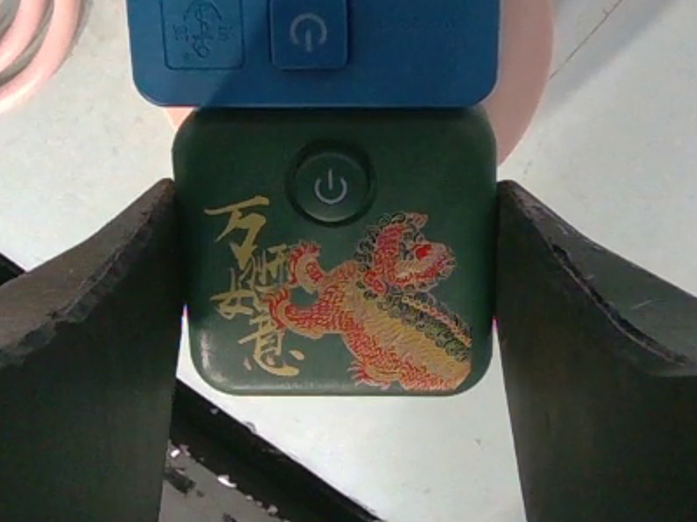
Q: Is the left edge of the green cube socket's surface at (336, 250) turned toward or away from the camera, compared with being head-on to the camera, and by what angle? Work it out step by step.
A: Normal (right, down, forward): [-0.03, 0.45, -0.89]
Result: away by 3°
